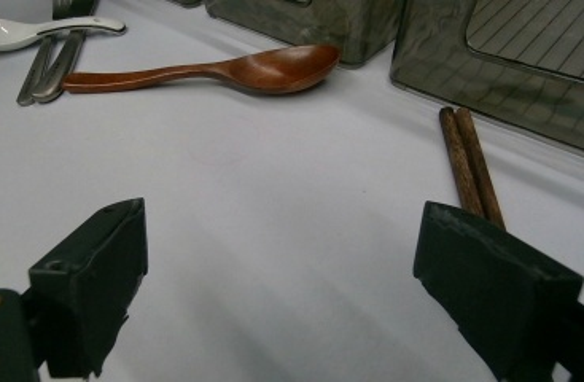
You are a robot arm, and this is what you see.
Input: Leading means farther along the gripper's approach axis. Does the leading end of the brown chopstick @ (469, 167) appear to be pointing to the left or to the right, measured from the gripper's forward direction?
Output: right
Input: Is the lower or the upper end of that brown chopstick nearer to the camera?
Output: lower
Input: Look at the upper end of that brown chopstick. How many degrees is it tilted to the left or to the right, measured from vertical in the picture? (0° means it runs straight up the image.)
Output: left by 17 deg
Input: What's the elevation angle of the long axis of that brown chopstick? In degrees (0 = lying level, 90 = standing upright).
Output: 1 deg
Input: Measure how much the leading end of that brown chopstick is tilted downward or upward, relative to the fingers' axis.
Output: up by 35 deg
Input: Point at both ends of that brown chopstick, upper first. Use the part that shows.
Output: (450, 105) and (489, 230)
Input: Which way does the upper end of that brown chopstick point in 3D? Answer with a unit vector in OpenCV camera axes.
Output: [0.08, -0.79, 0.61]
